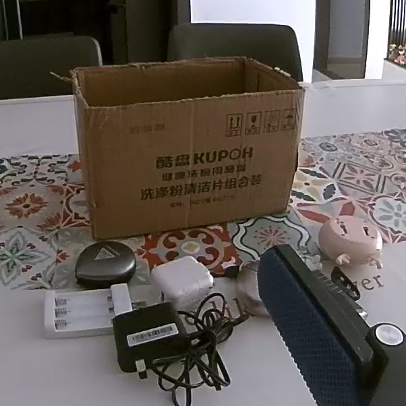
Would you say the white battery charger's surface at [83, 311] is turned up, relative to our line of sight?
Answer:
yes
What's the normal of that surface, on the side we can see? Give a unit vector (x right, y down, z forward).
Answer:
(0.10, -0.83, -0.55)
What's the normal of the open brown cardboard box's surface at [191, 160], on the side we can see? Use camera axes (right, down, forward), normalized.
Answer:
(0.33, 0.55, -0.77)
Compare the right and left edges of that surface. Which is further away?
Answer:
right
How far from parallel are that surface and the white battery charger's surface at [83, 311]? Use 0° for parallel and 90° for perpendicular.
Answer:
90°
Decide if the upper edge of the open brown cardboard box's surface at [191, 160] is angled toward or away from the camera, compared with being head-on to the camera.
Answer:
toward
